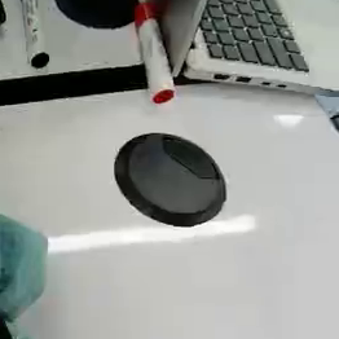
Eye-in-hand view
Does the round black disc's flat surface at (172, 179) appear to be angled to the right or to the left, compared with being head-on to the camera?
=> to the right
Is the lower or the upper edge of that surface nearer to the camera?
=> the lower edge
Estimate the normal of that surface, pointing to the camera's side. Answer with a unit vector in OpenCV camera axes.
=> x=0.52, y=-0.54, z=-0.66
